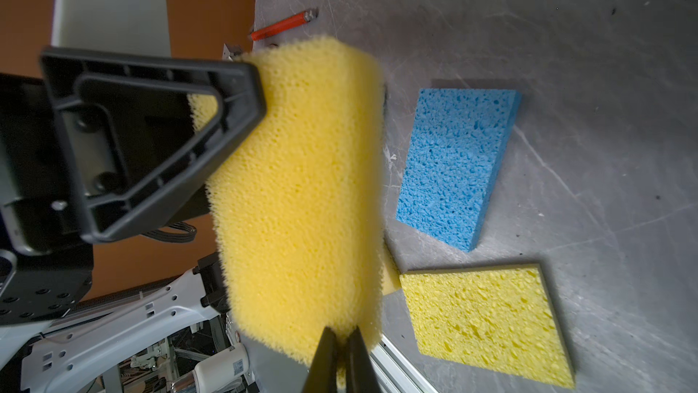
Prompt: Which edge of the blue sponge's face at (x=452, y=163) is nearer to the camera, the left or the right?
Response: Right

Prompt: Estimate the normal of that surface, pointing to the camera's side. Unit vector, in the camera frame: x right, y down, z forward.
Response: x=-0.73, y=0.11, z=-0.68

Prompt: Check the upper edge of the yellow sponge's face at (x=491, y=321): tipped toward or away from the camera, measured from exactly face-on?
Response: Toward

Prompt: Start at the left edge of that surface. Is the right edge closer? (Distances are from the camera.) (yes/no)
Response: Yes

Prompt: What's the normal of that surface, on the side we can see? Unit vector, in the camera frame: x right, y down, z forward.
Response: x=-0.72, y=0.10, z=-0.69

